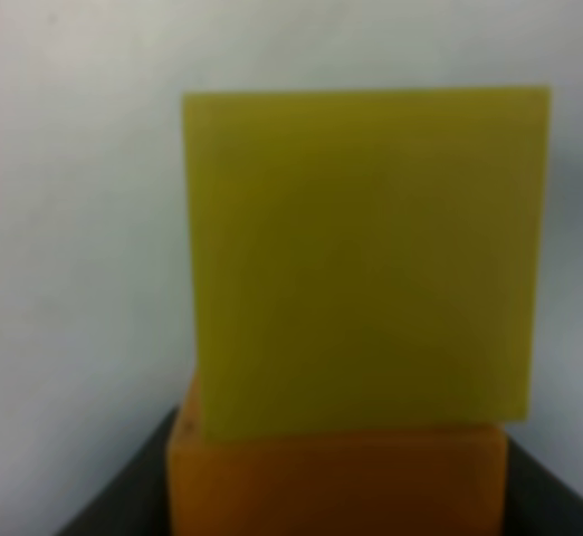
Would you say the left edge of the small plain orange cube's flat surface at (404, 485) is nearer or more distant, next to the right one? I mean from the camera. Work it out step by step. Normal (right, down, forward): x=0.13, y=0.28, z=-0.95
Result: Nearer
